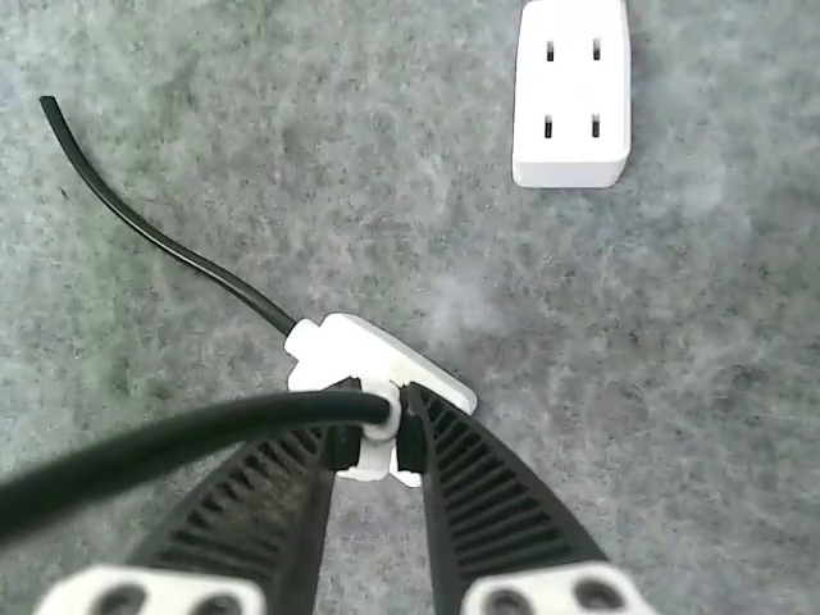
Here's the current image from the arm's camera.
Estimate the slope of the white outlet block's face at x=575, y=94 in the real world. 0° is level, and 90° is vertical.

6 degrees.

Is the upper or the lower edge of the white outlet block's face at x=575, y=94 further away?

Upper.

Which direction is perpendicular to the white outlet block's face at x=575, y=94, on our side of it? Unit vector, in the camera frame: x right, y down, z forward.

x=-0.20, y=-0.16, z=-0.97

